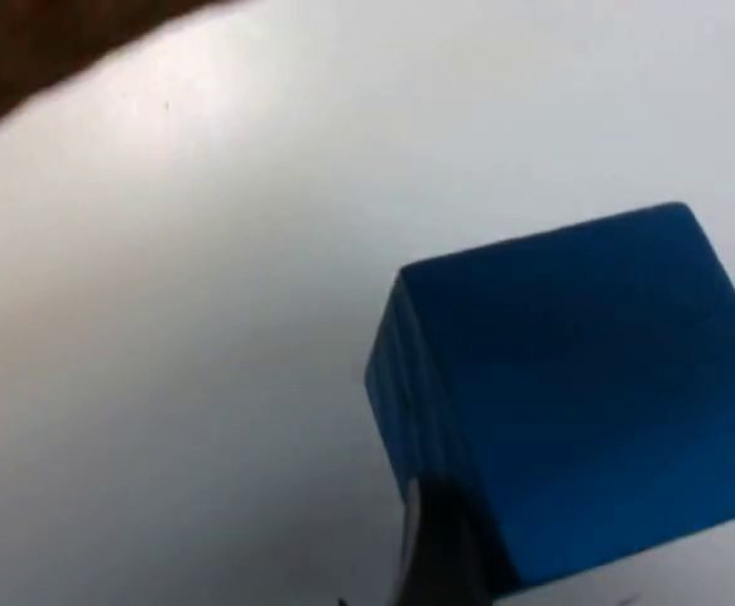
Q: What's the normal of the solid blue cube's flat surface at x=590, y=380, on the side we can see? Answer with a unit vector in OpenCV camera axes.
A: [0.13, -0.43, -0.89]
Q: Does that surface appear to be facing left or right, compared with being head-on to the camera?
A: right
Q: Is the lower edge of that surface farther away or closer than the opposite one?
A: closer
